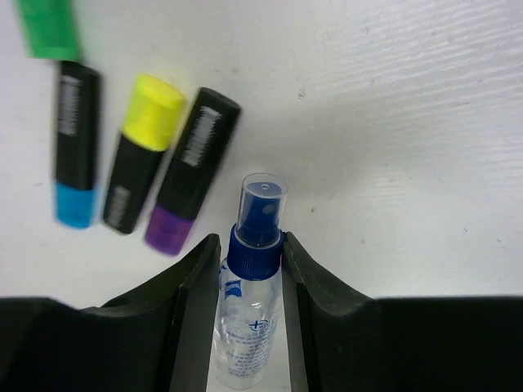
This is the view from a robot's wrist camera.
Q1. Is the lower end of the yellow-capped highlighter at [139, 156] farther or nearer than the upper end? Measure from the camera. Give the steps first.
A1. Ends: lower [116, 231]; upper [162, 81]
Axis, upper to lower (right, down, forward): [-0.44, 0.73, 0.53]
Result: Farther

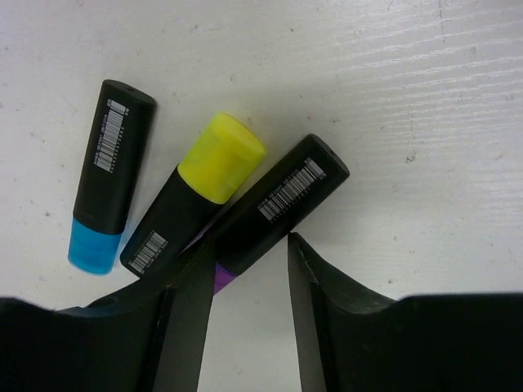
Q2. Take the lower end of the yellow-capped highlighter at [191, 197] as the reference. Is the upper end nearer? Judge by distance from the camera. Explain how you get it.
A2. Ends: upper [247, 128]; lower [131, 271]
Axis, lower to upper (right, down, forward): [0.61, -0.63, -0.47]
Result: Yes

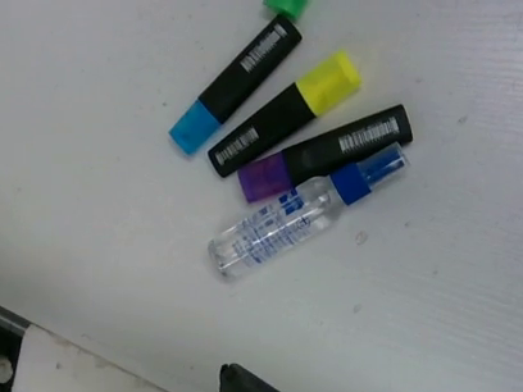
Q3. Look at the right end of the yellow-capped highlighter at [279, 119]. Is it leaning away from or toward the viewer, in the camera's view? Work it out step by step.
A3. Ends: right [354, 67]; left [212, 165]
Axis, left to right (right, down, forward): [0.83, -0.50, -0.26]
Result: Toward the viewer

